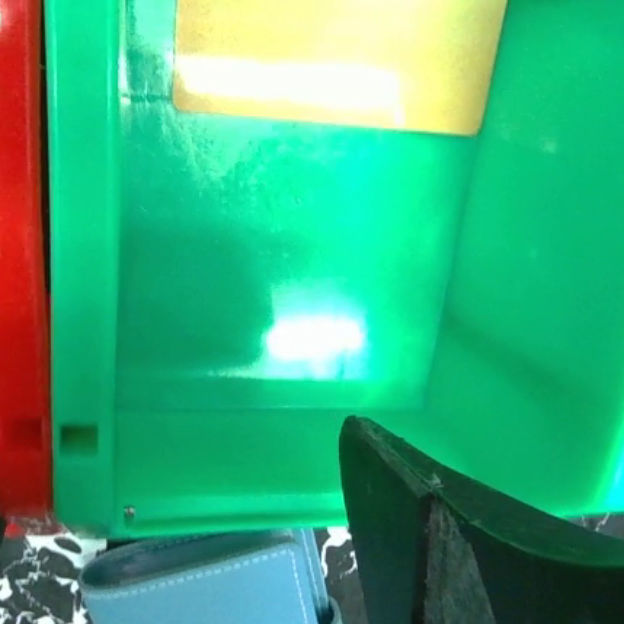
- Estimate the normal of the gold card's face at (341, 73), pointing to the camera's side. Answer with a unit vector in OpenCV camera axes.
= x=0.27, y=0.31, z=-0.91
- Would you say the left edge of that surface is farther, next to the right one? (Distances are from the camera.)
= Nope
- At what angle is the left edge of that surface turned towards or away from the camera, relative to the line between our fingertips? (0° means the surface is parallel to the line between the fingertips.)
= Towards the camera by 6 deg
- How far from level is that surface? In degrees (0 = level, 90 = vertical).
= 0 deg
